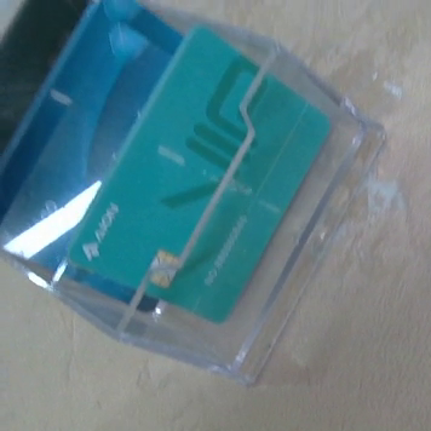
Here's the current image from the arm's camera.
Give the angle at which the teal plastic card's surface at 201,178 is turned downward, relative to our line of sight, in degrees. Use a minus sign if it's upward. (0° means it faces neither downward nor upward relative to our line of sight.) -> 0
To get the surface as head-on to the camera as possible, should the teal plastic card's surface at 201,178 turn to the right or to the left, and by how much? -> Turn it 7° to the left.
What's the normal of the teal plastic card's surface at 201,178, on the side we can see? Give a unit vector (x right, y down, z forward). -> x=0.15, y=0.07, z=-0.99
